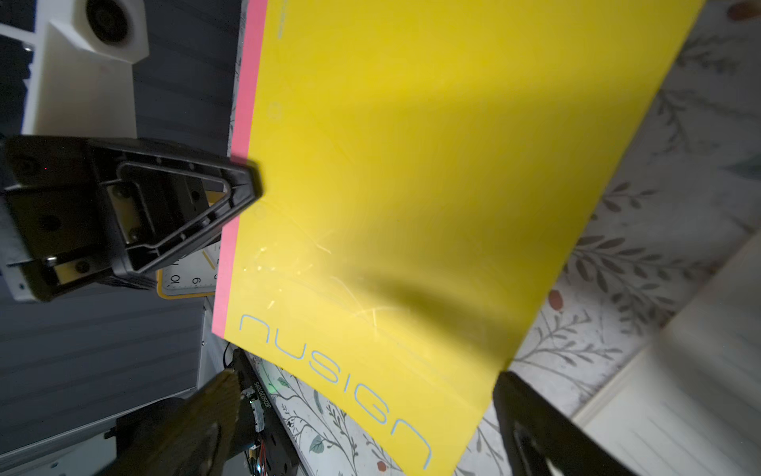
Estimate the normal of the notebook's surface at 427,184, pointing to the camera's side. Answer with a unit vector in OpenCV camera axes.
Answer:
[-0.37, 0.26, -0.89]
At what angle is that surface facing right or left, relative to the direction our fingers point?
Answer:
left by 24 deg
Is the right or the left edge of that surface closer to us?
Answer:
right
